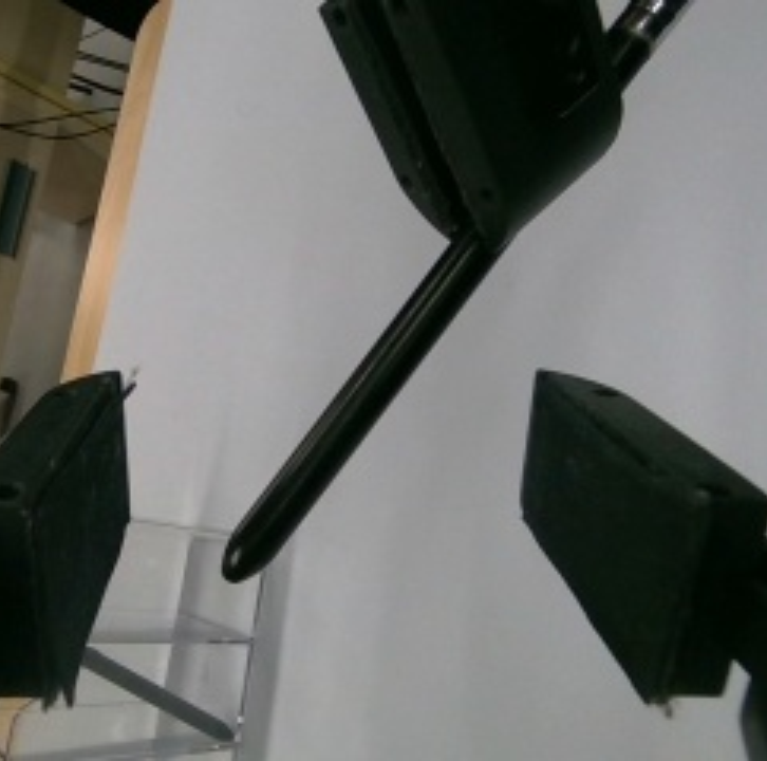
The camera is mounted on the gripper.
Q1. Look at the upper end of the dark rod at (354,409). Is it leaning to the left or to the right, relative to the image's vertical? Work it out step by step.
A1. Ends: upper (482,235); lower (230,577)
Result: right

